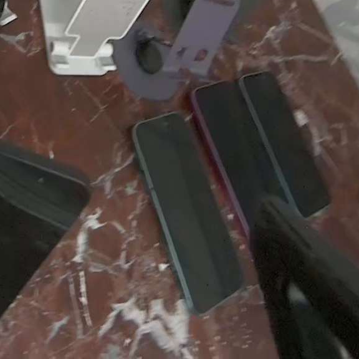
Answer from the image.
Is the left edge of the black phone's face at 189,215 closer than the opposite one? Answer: Yes.
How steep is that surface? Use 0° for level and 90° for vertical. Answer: 2 degrees.
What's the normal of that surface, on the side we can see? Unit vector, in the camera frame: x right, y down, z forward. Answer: (0.66, -0.16, -0.73)
